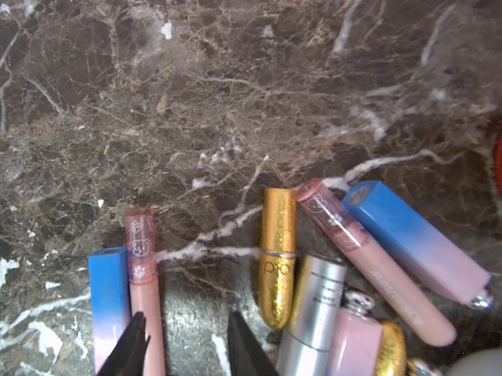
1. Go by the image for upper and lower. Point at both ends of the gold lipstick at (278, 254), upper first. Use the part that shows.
(281, 189) and (273, 329)
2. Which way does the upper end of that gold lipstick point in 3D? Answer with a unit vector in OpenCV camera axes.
x=0.07, y=-1.00, z=0.03
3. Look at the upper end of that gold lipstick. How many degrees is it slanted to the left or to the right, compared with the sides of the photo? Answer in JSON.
{"direction": "right", "degrees": 3}
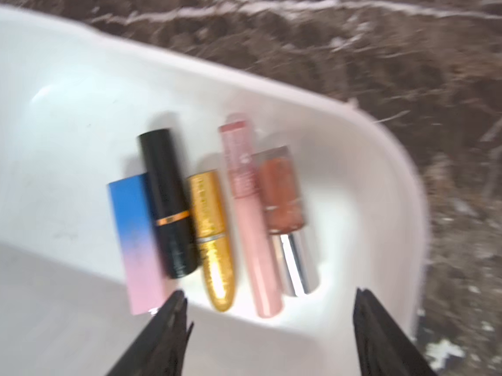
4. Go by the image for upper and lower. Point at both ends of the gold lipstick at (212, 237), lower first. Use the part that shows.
(224, 311) and (201, 172)
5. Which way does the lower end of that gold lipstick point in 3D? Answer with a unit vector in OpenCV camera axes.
x=0.20, y=0.97, z=0.11
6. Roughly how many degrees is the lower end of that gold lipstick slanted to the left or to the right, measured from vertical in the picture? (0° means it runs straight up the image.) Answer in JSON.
{"direction": "right", "degrees": 9}
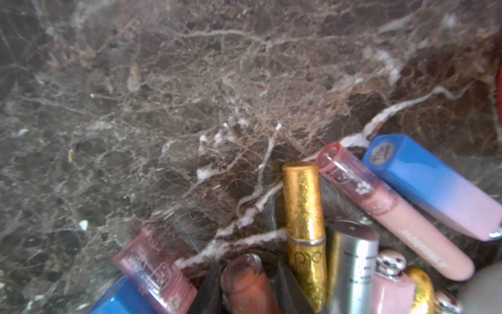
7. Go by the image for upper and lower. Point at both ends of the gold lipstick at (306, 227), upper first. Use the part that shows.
(300, 161) and (312, 312)
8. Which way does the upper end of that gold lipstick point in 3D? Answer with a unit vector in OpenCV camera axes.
x=-0.11, y=-0.99, z=-0.07
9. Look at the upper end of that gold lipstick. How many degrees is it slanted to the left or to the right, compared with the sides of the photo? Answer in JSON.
{"direction": "left", "degrees": 5}
